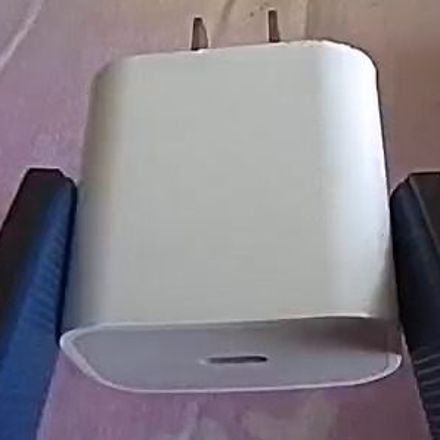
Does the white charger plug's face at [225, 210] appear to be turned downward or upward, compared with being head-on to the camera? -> up
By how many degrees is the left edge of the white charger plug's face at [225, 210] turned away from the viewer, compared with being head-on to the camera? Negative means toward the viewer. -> 5
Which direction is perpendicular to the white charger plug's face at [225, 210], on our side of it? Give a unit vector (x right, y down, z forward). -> [-0.09, -0.35, -0.93]
